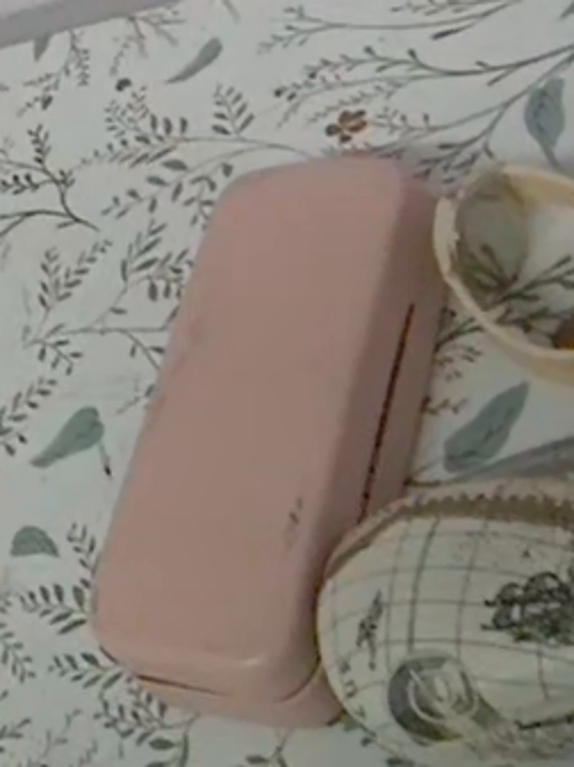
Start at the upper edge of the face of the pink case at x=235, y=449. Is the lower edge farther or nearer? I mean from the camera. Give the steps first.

Normal (right, down, forward): (-0.51, -0.53, -0.68)
Result: Nearer

